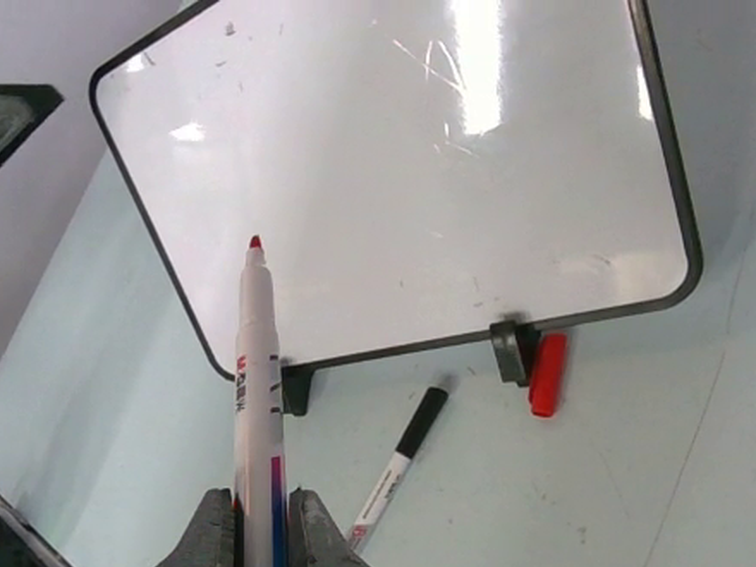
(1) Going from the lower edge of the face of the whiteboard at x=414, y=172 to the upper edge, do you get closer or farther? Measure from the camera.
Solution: closer
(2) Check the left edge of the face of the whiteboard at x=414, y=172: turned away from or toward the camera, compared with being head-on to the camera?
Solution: away from the camera
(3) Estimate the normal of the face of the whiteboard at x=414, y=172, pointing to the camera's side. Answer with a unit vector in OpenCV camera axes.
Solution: (-0.42, 0.38, -0.82)
